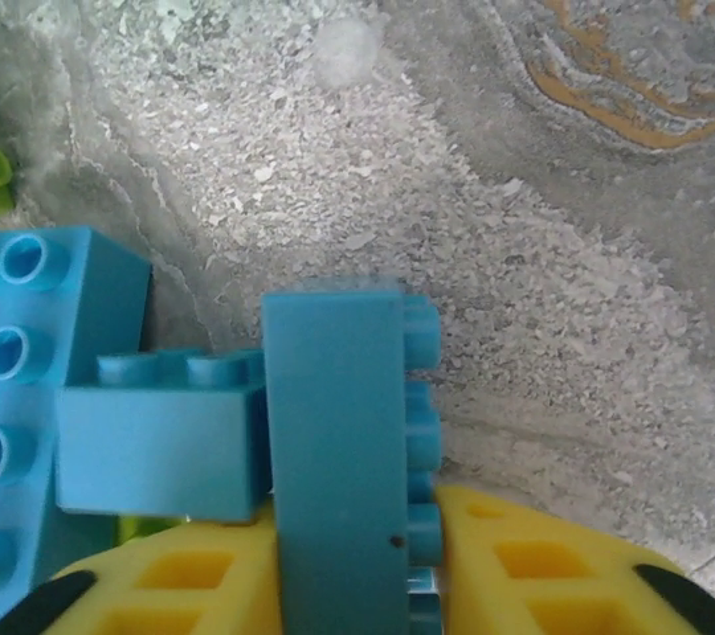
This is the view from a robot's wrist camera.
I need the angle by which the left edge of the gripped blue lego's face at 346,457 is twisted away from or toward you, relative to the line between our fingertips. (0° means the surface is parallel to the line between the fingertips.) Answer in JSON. {"direction": "away", "degrees": 2}
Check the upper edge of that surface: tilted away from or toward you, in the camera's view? Toward.
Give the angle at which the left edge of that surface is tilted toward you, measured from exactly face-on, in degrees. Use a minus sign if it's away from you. -4
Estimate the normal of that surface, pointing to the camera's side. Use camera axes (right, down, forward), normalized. x=-0.04, y=0.10, z=-0.99
